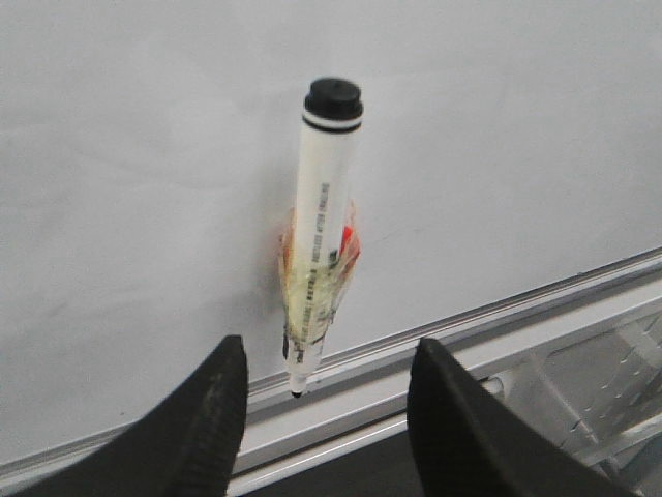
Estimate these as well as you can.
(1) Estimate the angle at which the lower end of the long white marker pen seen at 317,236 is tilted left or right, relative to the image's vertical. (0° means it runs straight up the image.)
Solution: 7 degrees left
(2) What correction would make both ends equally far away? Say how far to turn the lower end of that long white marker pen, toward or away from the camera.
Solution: Turn it 45 degrees toward the camera
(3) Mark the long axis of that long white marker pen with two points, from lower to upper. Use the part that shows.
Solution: 297,396 and 337,78
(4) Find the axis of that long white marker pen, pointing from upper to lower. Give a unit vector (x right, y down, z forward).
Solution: x=-0.11, y=0.74, z=0.66
